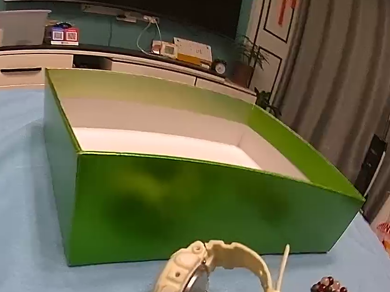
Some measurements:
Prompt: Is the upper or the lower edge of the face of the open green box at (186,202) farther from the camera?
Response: The lower edge

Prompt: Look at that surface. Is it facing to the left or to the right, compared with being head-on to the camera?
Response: To the right

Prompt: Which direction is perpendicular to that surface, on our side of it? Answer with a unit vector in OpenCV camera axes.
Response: x=0.45, y=0.46, z=-0.76

